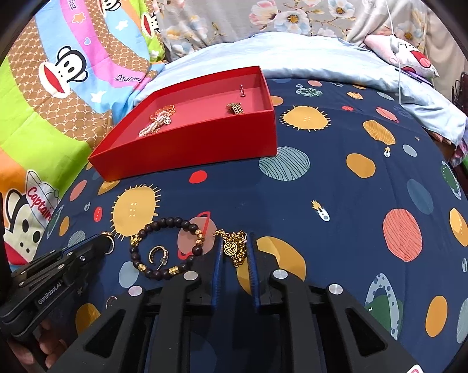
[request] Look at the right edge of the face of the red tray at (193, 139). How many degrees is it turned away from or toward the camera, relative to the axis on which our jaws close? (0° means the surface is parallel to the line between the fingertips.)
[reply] Toward by 3 deg.
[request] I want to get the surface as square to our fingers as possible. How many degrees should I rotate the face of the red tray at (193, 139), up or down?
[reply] Turn it up by 39 deg.
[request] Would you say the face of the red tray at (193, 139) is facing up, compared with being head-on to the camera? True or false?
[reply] False.
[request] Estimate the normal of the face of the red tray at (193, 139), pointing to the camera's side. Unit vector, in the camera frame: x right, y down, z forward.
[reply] x=-0.05, y=0.77, z=-0.63
